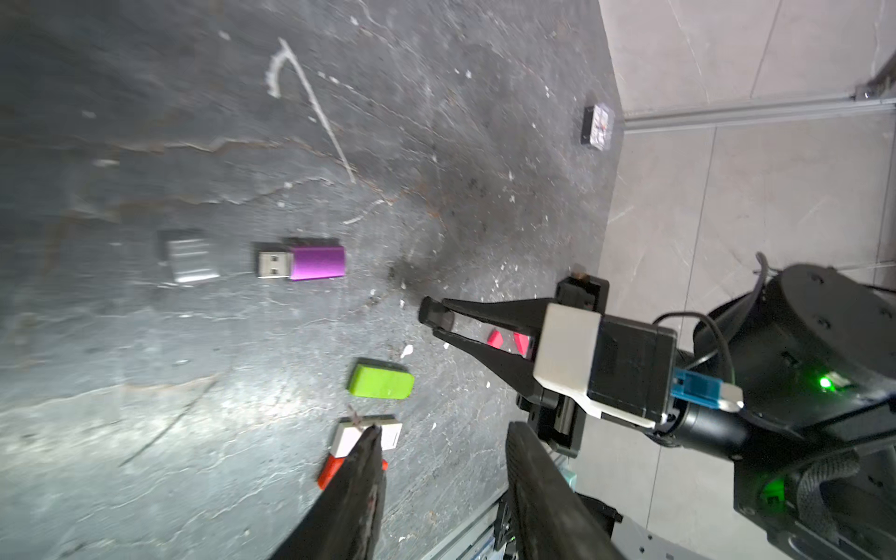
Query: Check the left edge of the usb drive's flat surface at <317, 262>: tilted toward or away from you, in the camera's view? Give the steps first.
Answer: Normal (right, down, forward): (0.80, 0.11, -0.60)
Result: toward me
